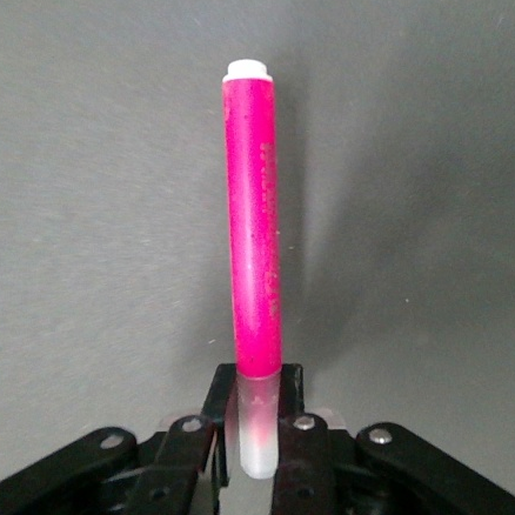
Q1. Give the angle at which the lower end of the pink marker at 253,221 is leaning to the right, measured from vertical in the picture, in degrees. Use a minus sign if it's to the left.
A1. 2

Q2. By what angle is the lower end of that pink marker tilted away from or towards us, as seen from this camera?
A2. 9° away.

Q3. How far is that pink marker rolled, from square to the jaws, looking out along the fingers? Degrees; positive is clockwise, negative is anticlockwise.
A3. 0

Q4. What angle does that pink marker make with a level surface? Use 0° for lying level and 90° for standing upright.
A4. 3°.

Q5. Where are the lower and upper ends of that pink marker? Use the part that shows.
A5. 257,378 and 249,60

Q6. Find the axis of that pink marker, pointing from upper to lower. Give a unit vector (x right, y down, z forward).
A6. x=0.03, y=0.97, z=0.22

